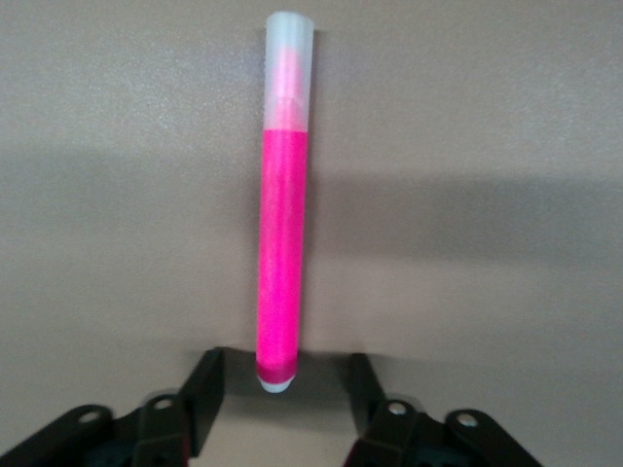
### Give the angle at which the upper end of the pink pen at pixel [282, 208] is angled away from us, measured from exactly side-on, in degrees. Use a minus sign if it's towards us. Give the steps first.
Ends: upper [290, 12]; lower [275, 392]
Axis, lower to upper (right, down, forward): [0.05, -0.99, -0.15]
Result: -7

